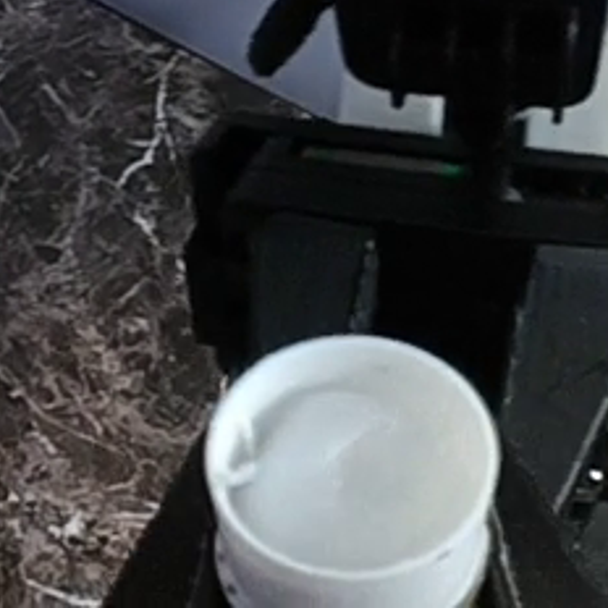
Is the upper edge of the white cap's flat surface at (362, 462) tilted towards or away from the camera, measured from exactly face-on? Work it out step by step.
Normal (right, down, forward): [-0.04, -0.42, -0.90]
Result: Away

